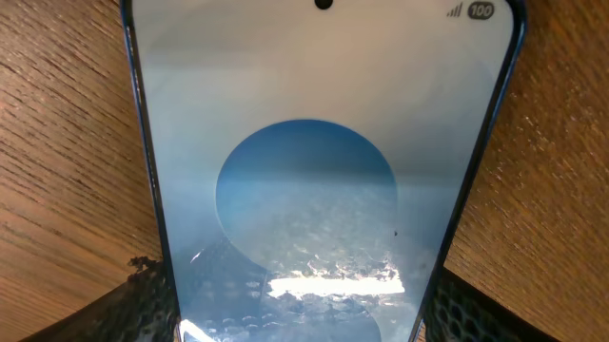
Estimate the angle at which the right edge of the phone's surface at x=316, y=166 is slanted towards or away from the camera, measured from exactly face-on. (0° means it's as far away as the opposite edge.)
away from the camera by 2°
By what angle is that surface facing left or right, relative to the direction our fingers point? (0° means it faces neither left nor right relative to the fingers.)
0°
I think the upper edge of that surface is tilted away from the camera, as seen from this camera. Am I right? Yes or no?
no
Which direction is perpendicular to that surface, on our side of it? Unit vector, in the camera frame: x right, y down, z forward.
[-0.01, 0.41, -0.91]
